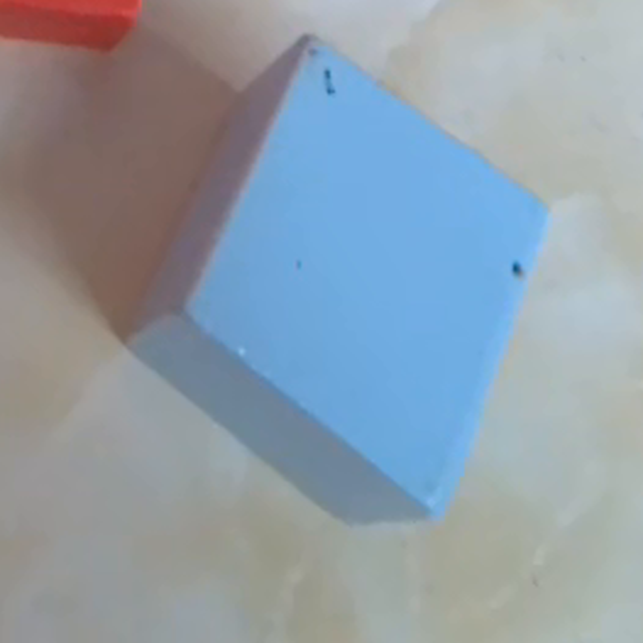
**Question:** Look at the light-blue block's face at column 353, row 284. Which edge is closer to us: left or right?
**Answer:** the left edge

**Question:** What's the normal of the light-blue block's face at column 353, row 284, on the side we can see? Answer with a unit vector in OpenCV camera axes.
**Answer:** x=0.28, y=-0.08, z=-0.96

